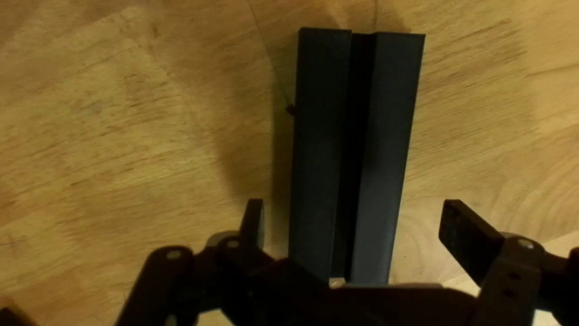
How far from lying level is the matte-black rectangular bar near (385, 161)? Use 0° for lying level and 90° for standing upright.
2 degrees.
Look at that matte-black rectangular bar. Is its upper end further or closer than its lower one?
Closer.
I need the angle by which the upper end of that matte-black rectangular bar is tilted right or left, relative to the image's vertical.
Right by 7 degrees.
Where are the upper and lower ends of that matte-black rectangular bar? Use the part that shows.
(400, 33) and (369, 286)
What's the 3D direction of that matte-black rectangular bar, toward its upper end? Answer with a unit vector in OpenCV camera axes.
(0.02, -0.95, -0.32)
